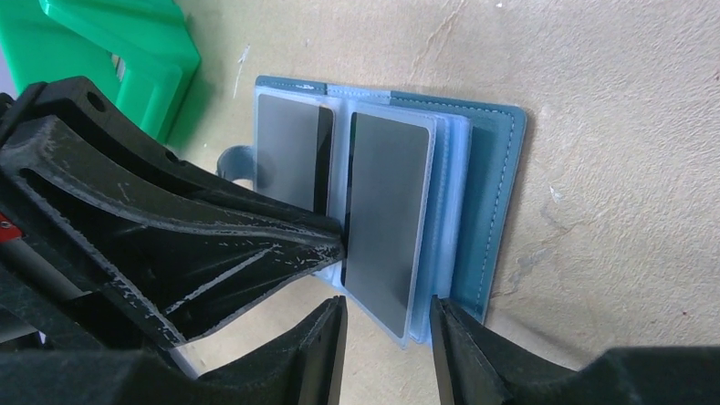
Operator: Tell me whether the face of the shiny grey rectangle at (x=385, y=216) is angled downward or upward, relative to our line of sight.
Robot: downward
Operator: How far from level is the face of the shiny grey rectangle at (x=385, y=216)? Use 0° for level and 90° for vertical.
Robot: 10 degrees
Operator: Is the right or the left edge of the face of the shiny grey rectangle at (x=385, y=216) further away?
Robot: the left edge
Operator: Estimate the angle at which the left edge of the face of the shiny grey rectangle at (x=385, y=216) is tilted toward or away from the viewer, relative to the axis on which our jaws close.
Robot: 49 degrees away from the viewer
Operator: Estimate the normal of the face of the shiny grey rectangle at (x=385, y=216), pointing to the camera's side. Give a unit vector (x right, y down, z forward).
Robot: [-0.80, 0.11, -0.59]
